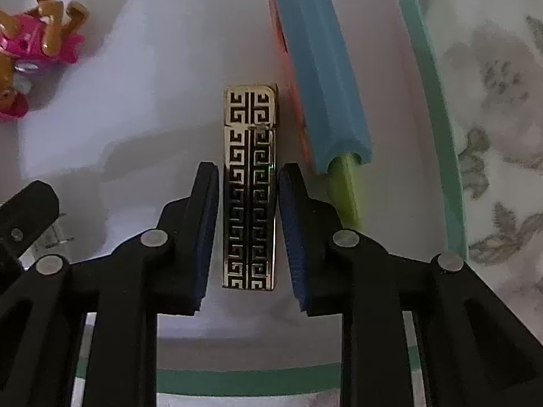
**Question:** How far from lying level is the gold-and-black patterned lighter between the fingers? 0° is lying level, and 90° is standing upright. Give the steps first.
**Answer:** Ends: lower (248, 291); upper (251, 84)
Axis, upper to lower (right, down, forward): x=-0.01, y=0.99, z=0.13
Up: x=-0.07, y=0.12, z=-0.99
Result: 1°

